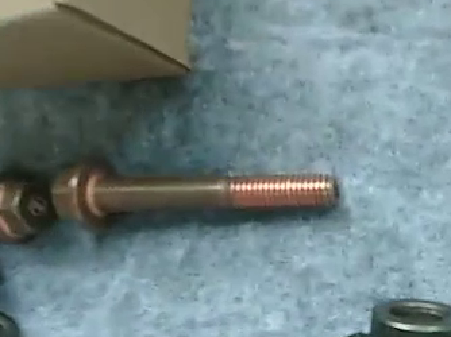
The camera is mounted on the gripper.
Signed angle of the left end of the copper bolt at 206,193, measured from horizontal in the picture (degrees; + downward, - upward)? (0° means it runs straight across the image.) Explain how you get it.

Ends: left 52,196; right 338,190
Result: 1

